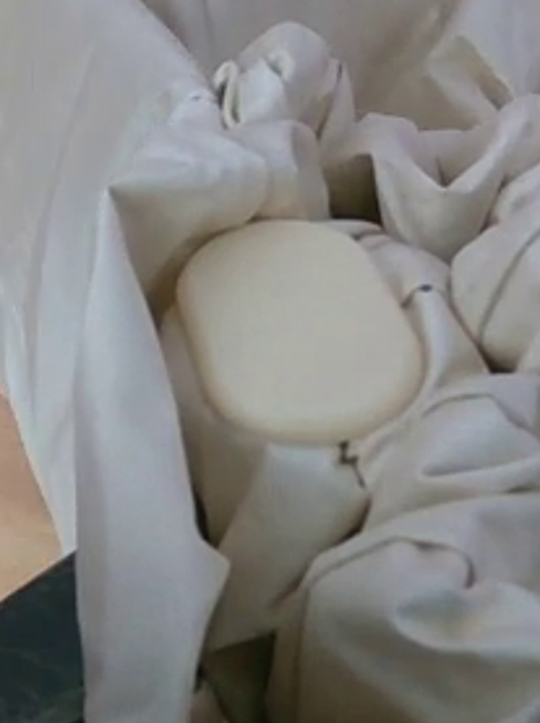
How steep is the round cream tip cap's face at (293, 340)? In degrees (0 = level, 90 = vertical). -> 28 deg
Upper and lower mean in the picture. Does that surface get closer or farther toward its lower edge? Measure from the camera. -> closer
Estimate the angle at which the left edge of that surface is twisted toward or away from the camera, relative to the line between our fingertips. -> 3 deg away
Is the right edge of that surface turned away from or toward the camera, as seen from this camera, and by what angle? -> 6 deg toward
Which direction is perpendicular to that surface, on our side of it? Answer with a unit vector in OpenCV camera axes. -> x=-0.11, y=-0.43, z=-0.89
